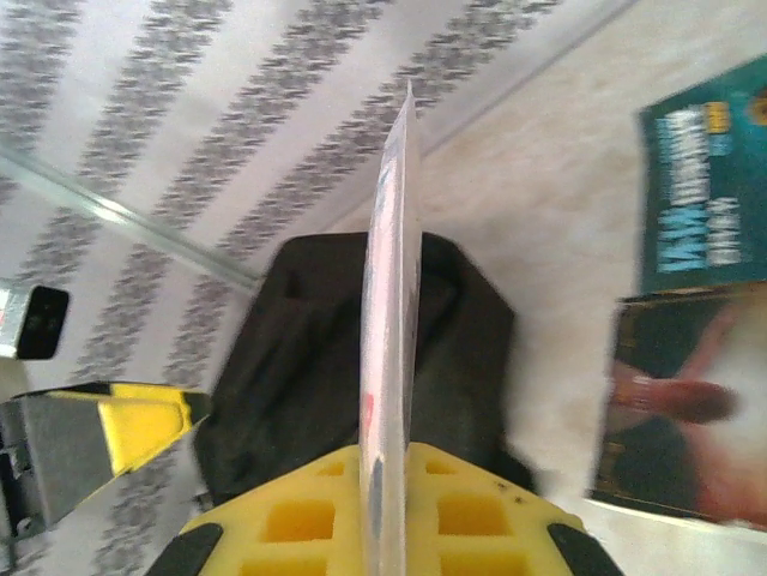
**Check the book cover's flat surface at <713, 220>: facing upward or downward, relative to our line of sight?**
Up.

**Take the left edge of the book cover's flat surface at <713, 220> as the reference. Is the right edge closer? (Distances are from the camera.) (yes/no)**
Yes.

